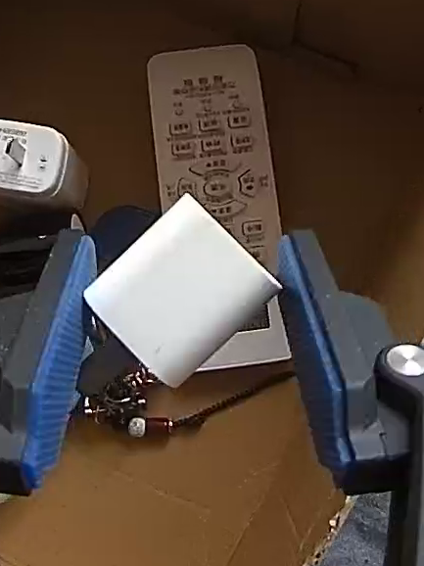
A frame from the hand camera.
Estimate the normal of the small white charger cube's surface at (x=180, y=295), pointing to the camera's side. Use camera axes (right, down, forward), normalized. [-0.07, 0.01, -1.00]
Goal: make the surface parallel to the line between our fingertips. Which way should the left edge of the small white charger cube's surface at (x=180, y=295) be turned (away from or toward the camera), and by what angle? turn it toward the camera by 7 degrees
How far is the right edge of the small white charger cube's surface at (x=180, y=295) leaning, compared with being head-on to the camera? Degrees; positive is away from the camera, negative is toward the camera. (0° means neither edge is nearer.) -7
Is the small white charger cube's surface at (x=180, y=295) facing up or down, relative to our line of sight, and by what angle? down by 1 degree
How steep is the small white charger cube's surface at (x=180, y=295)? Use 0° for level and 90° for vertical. 4 degrees
